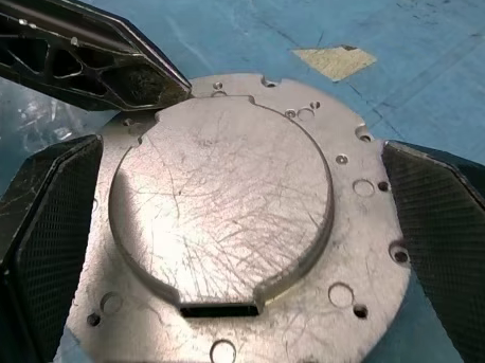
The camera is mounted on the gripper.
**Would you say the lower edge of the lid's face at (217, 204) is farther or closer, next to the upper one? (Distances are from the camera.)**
Closer

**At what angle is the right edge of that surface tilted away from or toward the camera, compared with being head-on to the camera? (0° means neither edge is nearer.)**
10° toward

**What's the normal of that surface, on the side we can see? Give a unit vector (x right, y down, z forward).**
x=-0.10, y=-0.54, z=-0.84

